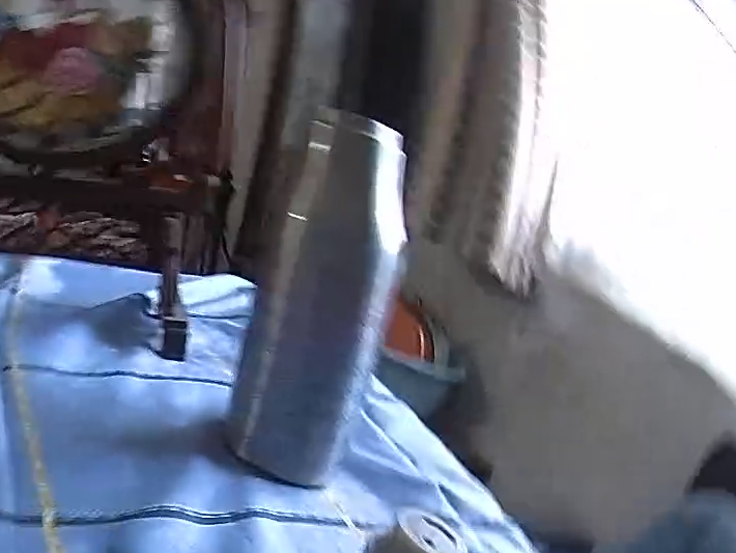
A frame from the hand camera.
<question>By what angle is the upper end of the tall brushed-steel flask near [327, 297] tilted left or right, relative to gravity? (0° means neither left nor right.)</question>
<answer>Right by 2 degrees</answer>
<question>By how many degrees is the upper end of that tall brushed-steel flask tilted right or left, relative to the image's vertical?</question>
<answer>Right by 14 degrees</answer>
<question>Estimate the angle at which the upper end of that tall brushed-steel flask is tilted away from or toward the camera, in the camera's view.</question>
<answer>Toward the camera by 4 degrees</answer>
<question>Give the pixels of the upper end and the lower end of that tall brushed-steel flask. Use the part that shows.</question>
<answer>[363, 117] and [272, 476]</answer>
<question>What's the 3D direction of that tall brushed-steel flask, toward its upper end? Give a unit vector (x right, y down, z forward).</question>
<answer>x=0.31, y=-0.95, z=-0.01</answer>
